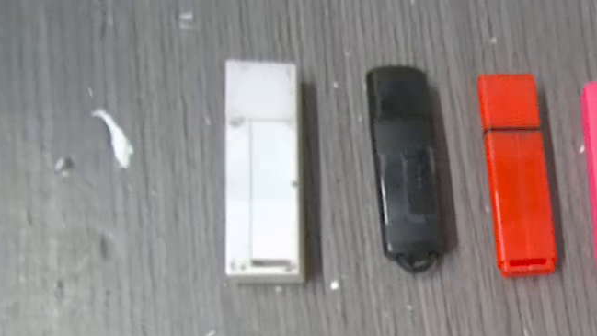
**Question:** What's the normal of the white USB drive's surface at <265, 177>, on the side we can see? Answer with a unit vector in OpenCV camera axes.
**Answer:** [-0.18, -0.43, -0.88]

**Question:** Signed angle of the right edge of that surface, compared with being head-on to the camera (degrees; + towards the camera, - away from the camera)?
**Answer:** 14

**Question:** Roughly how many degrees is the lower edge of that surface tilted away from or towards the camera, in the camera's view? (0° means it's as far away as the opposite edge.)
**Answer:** Towards the camera by 25 degrees.

